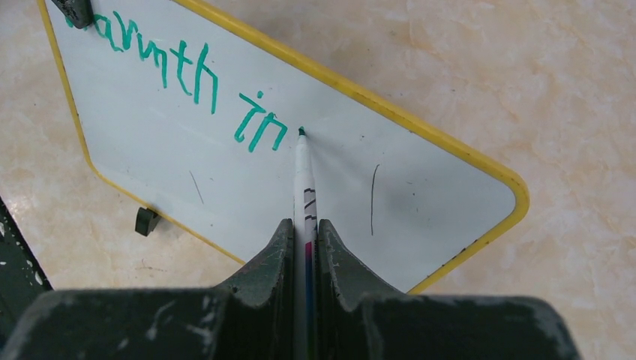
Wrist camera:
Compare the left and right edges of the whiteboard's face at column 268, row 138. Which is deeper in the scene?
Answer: Left.
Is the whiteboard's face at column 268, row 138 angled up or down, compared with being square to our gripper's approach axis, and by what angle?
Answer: Up by 8 degrees.
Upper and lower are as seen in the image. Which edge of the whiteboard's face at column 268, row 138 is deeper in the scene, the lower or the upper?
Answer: Lower.
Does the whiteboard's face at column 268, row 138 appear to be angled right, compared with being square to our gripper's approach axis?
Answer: No.
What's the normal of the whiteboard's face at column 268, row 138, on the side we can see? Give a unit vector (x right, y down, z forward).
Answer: [-0.38, 0.60, -0.70]
